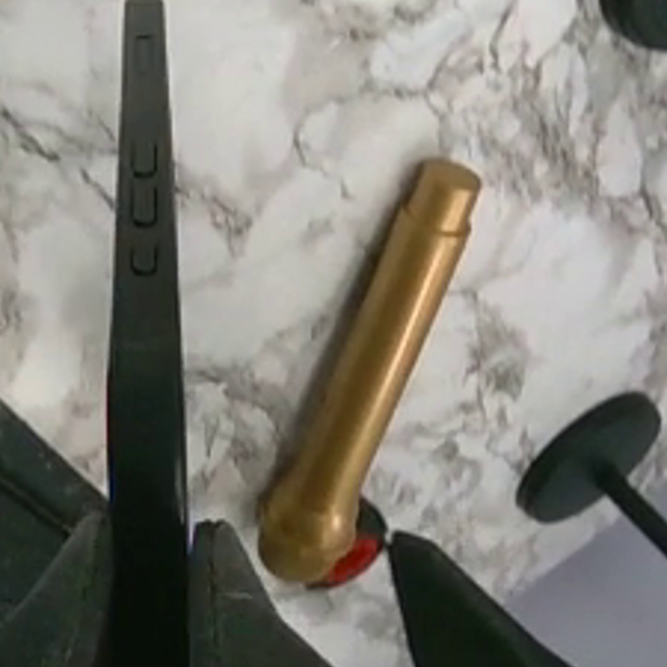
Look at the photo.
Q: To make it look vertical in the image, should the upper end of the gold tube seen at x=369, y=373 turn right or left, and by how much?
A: turn it left by 22 degrees
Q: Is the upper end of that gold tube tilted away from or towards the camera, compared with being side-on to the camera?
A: towards the camera
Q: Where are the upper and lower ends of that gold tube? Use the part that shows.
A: x=454, y=163 and x=284, y=580
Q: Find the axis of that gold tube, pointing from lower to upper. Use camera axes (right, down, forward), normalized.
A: [0.30, -0.80, -0.53]
